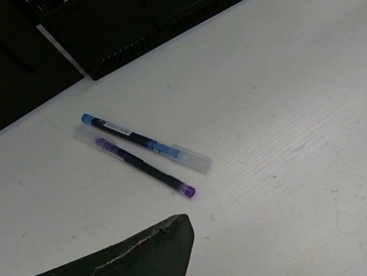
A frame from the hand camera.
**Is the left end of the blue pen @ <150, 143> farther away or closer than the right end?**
farther away

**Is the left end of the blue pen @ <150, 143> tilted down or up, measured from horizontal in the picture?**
up

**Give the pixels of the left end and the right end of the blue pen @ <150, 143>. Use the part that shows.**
<82, 117> and <210, 166>

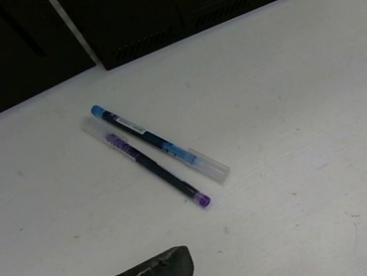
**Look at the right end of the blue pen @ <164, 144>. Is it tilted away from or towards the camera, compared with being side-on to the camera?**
towards

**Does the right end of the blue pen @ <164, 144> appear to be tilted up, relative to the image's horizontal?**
no

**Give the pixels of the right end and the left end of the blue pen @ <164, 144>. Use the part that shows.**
<227, 176> and <92, 108>

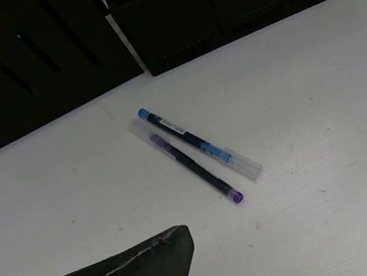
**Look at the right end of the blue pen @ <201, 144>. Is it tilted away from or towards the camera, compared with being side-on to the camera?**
towards

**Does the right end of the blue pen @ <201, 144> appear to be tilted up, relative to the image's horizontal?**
no

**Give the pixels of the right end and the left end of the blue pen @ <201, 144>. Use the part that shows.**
<260, 174> and <138, 111>

